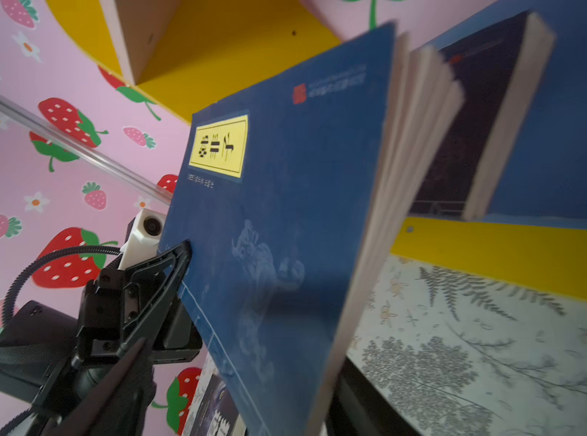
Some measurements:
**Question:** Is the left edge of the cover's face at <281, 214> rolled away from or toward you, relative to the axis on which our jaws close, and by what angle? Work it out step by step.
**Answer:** Normal (right, down, forward): x=-0.72, y=-0.17, z=-0.68
Line between the fingertips: x=0.97, y=-0.01, z=0.24
Result: away by 59 degrees

